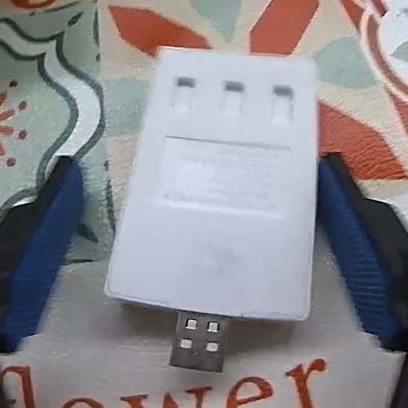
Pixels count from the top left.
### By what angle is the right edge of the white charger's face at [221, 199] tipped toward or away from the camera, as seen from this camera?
2° away from the camera

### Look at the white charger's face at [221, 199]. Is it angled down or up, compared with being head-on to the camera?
up

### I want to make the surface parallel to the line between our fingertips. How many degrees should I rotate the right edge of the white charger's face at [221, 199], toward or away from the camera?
turn it 1° away from the camera

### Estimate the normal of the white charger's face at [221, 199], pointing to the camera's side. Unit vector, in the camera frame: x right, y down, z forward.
x=0.00, y=-0.31, z=-0.95

